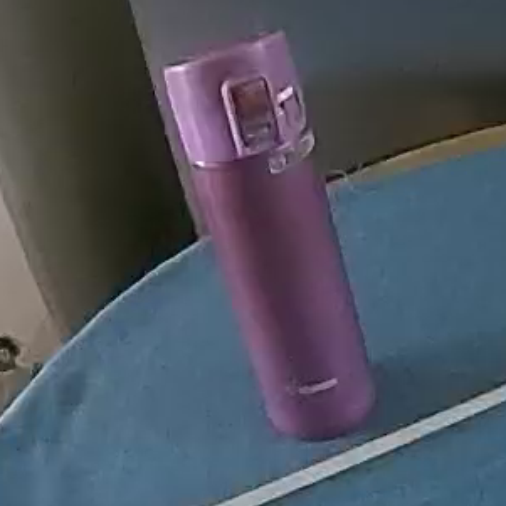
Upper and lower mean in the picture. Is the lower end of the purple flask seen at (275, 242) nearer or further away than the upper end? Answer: further away
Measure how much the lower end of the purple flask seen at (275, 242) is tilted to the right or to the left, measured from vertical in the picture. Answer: right by 17°
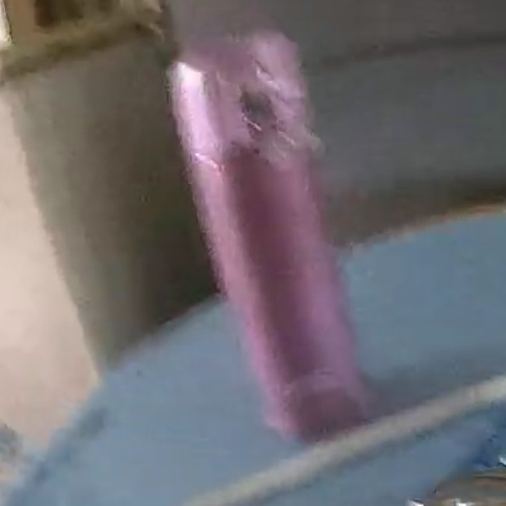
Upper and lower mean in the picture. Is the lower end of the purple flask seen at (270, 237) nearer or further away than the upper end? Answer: further away
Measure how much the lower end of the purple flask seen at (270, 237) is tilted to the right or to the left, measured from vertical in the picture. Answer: right by 14°
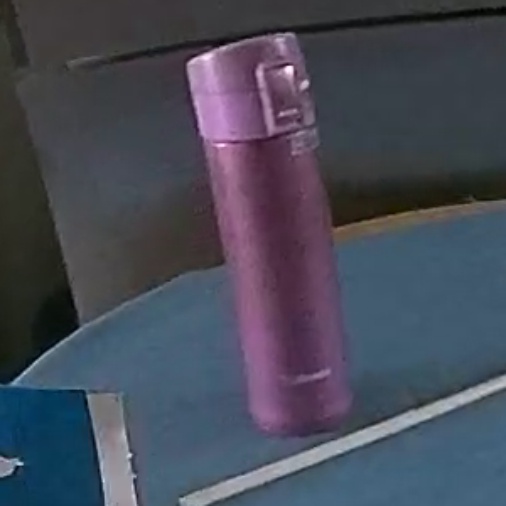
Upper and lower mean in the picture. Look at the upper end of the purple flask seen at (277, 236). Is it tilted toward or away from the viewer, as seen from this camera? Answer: toward
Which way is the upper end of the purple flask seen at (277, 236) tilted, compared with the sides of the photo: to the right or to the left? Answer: left
